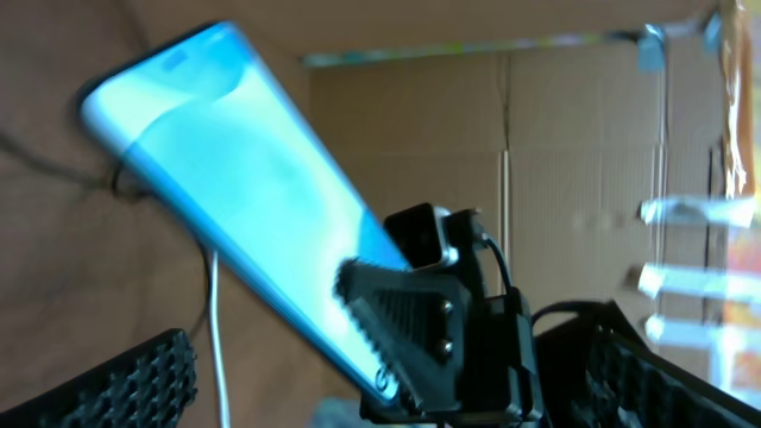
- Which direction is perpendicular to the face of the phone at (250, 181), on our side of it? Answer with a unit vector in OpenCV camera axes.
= [0.81, -0.26, -0.52]
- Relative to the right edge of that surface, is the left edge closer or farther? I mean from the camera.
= Closer.
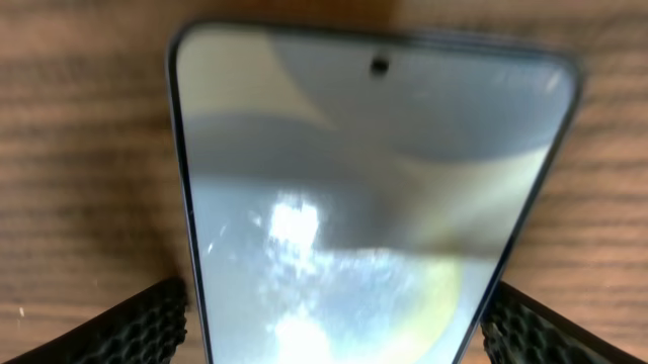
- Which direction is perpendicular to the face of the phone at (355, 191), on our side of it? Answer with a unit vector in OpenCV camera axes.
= [-0.01, 0.47, -0.88]
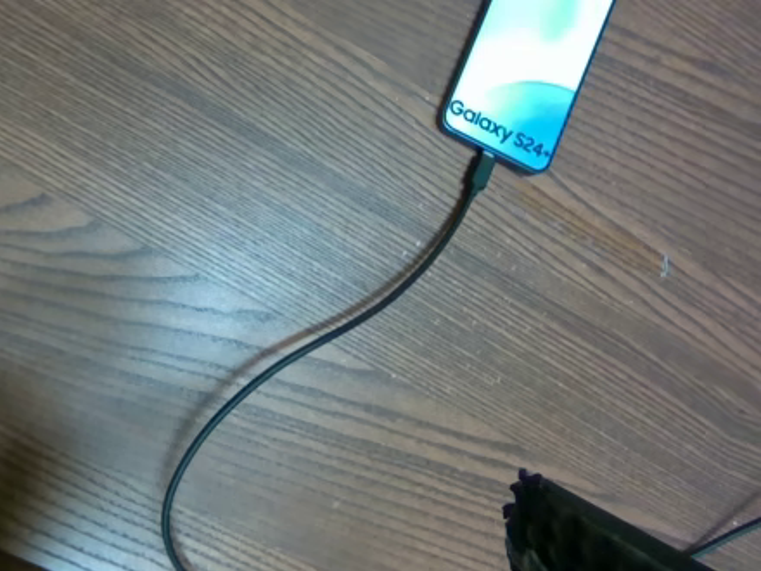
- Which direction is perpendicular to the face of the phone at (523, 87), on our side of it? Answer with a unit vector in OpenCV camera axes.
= [0.40, -0.05, -0.91]
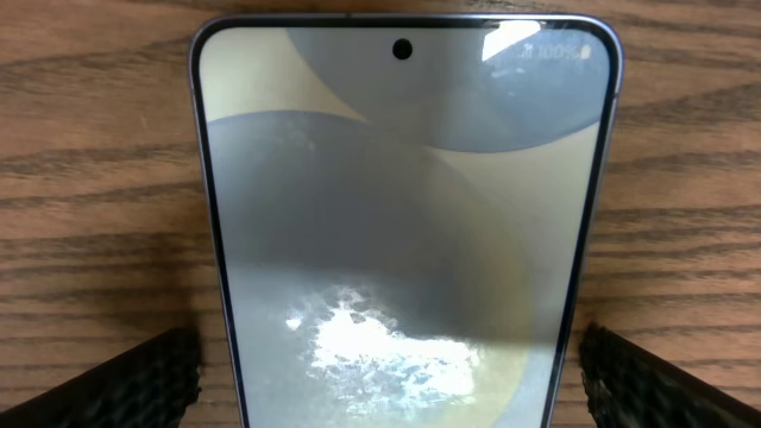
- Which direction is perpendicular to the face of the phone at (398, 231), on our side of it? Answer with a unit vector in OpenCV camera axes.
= [0.03, 0.33, -0.94]
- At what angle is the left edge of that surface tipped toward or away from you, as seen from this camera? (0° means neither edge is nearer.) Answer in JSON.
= {"direction": "toward", "degrees": 4}
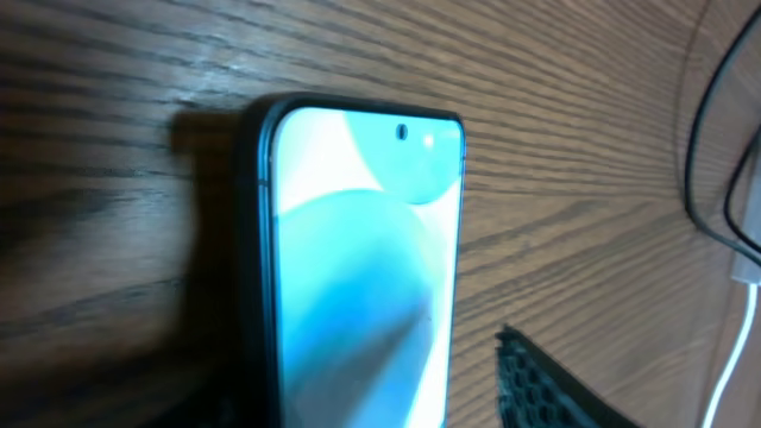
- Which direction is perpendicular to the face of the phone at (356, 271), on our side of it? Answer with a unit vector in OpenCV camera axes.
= [0.65, 0.11, -0.75]
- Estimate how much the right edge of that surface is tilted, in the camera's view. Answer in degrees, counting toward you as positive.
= -38
